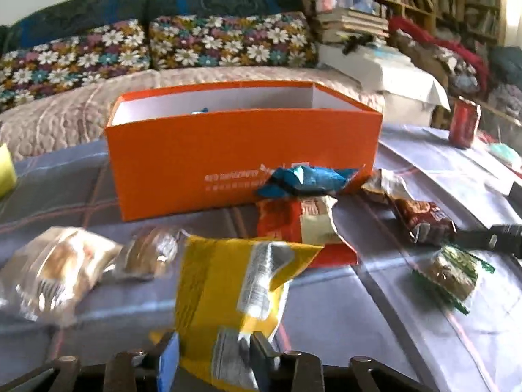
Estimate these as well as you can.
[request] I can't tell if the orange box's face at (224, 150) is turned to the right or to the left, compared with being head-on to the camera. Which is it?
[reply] right
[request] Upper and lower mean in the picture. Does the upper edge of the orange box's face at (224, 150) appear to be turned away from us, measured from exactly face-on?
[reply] nope
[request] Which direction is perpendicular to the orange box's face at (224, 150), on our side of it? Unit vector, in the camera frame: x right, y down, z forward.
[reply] [0.30, 0.49, -0.82]
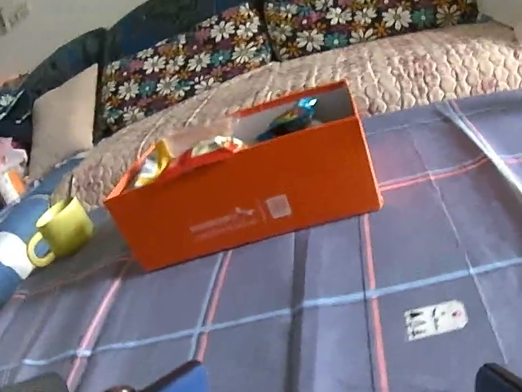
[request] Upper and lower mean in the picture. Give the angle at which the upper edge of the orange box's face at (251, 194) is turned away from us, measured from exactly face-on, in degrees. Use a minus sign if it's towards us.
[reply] -28
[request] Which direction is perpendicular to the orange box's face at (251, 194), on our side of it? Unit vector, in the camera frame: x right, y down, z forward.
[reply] [-0.11, 0.47, -0.88]
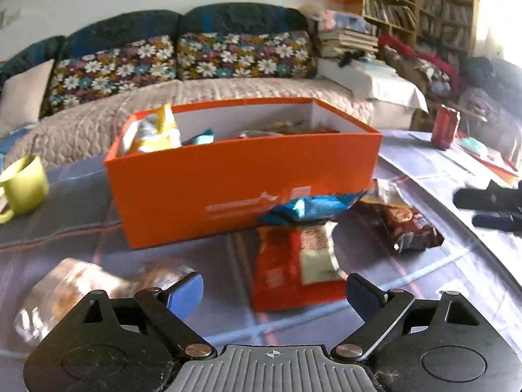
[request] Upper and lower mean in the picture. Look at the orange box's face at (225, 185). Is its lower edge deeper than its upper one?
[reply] yep
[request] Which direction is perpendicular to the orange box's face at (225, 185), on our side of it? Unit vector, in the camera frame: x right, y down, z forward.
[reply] [0.29, 0.54, -0.79]
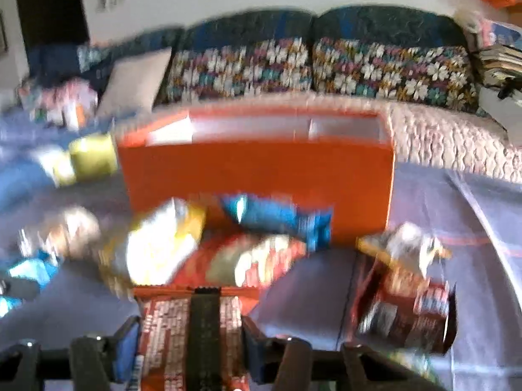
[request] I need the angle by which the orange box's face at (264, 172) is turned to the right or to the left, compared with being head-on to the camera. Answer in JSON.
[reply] {"direction": "left", "degrees": 18}
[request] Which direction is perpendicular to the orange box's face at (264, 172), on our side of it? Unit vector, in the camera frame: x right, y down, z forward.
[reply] [-0.30, 0.42, -0.86]
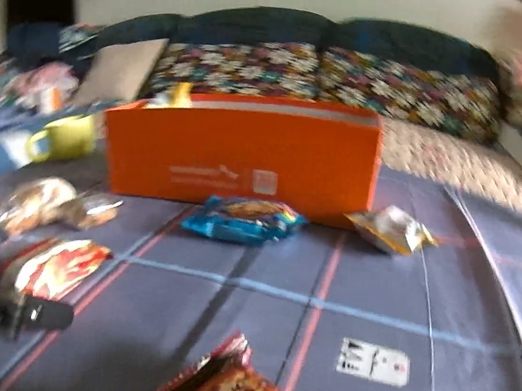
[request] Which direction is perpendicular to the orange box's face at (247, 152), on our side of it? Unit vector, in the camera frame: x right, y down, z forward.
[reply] [-0.29, 0.34, -0.90]
